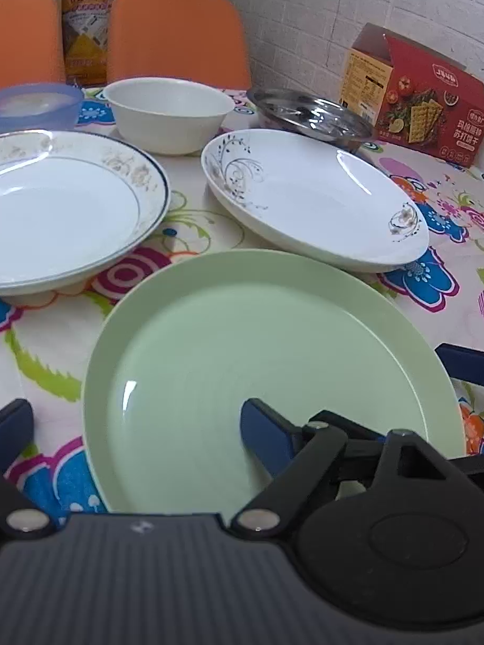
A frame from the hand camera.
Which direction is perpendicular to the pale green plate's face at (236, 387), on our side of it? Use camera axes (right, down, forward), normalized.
x=0.26, y=-0.64, z=-0.73
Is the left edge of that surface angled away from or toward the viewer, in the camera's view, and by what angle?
17 deg toward the viewer.
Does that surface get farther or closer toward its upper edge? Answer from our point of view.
Farther.
